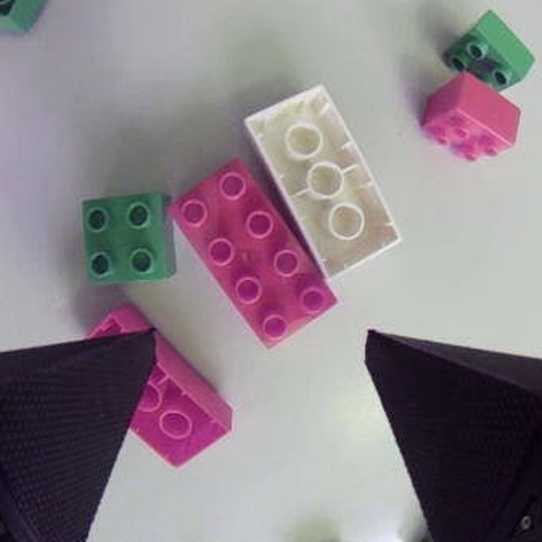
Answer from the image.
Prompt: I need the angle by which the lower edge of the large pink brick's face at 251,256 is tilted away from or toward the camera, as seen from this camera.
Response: 3° away.

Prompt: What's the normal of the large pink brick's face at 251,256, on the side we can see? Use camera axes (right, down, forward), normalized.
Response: x=0.07, y=0.10, z=-0.99

